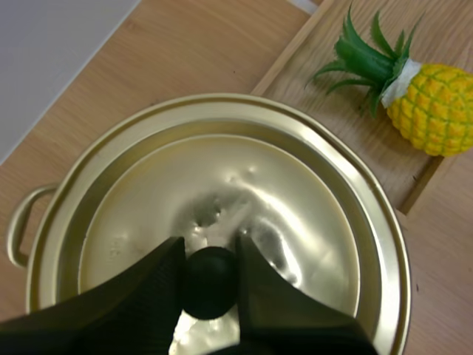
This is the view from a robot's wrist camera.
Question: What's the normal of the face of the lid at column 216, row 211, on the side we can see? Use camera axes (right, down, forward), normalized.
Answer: x=-0.06, y=-0.08, z=-0.99

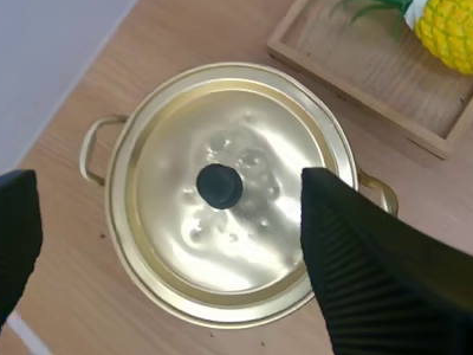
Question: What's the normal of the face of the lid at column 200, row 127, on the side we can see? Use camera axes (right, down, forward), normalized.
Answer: x=-0.23, y=-0.06, z=-0.97

